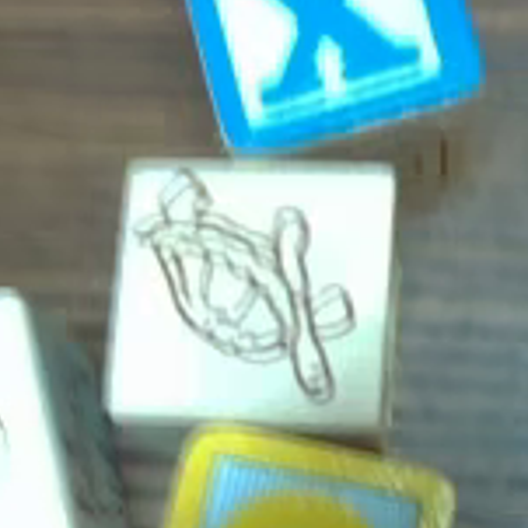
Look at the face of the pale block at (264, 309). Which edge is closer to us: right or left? right
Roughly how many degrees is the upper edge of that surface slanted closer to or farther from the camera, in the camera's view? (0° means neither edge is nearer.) farther by 17°
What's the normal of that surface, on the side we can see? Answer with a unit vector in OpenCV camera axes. x=-0.14, y=-0.32, z=-0.94
